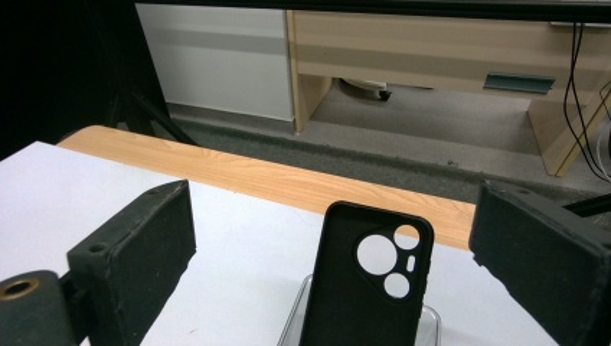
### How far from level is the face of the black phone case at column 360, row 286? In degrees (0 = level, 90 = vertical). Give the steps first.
Normal (right, down, forward): [-0.27, -0.13, -0.95]
Up: [-0.04, -0.76, -0.64]
Result: 44°

